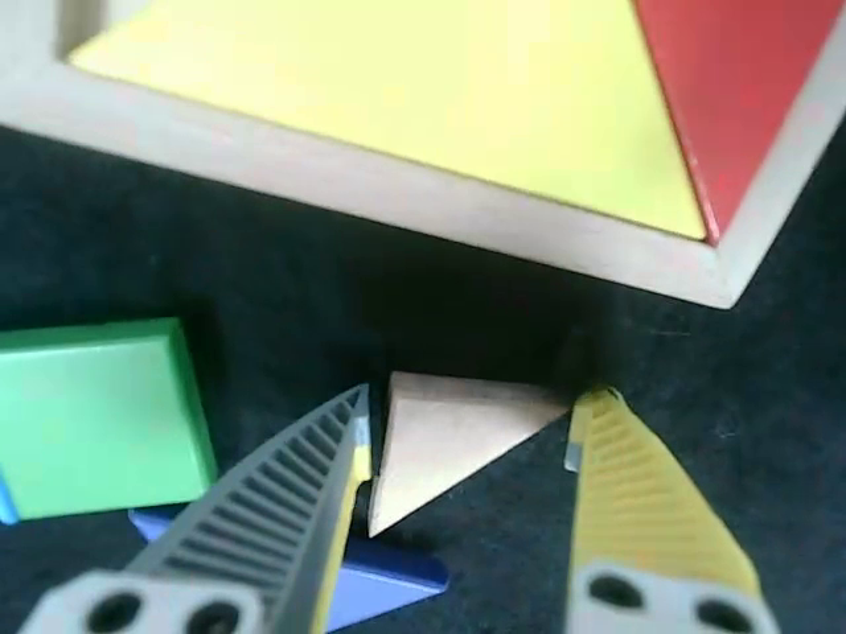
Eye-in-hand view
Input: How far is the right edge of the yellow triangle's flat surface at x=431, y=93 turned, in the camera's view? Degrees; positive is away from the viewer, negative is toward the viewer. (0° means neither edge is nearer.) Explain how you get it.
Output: Normal (right, down, forward): (0.08, 0.44, -0.89)
Result: 5
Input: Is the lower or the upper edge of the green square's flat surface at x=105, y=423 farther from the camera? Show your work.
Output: Normal (right, down, forward): (0.09, 0.43, -0.90)
Result: The lower edge
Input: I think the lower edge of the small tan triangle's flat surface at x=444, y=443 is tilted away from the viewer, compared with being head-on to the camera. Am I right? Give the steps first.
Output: Normal (right, down, forward): (0.11, 0.47, -0.87)
Result: Yep
